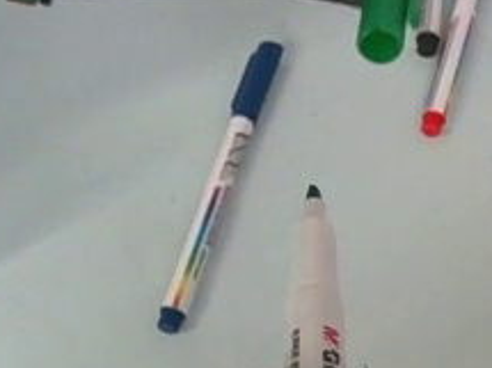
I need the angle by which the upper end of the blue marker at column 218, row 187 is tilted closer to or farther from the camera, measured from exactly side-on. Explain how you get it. Ends: upper column 270, row 40; lower column 167, row 333
Axis, lower to upper (right, down, forward): [0.28, -0.81, 0.51]
Result: Farther from the camera by 31°.
